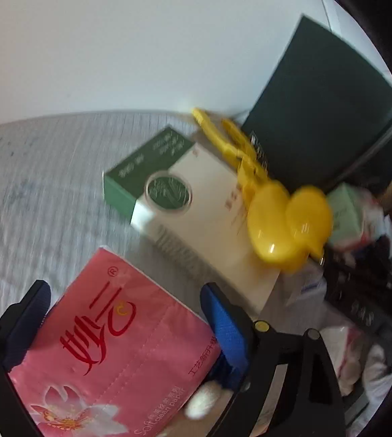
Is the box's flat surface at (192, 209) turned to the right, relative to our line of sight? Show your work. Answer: Normal (right, down, forward): x=0.37, y=-0.35, z=-0.86
Result: yes
